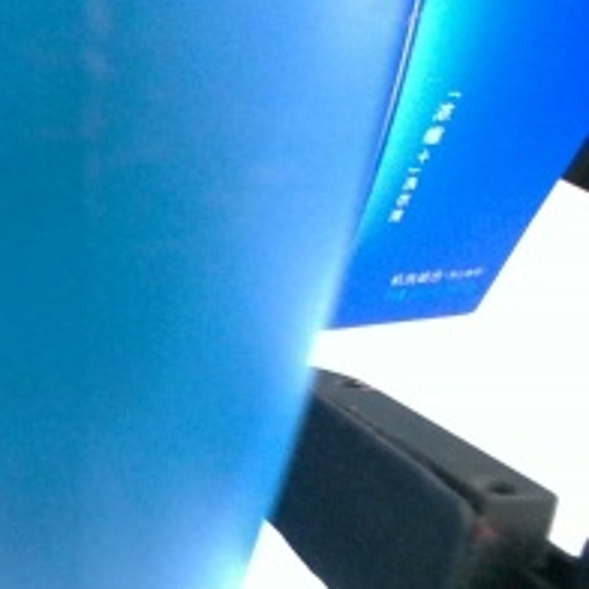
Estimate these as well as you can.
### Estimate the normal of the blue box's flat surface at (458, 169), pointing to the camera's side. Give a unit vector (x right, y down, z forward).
x=0.48, y=0.57, z=-0.67

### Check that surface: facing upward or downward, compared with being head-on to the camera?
Downward.

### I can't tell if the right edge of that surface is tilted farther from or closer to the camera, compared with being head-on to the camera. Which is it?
Farther from the camera.

